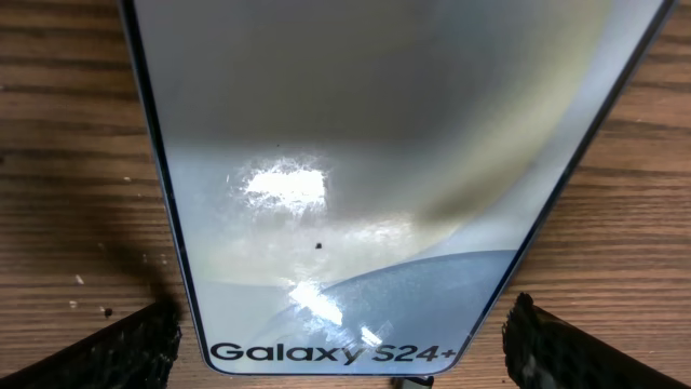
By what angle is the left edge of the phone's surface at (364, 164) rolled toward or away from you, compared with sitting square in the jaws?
4° toward me

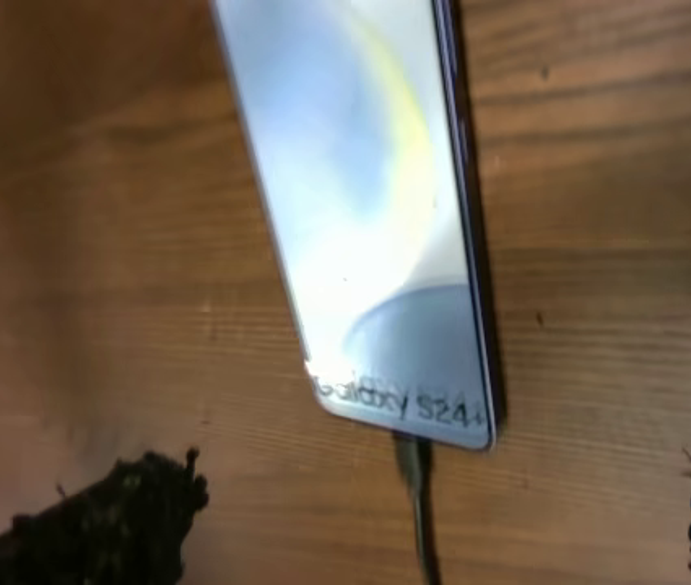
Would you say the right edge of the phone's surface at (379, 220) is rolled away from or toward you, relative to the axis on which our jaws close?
Toward me

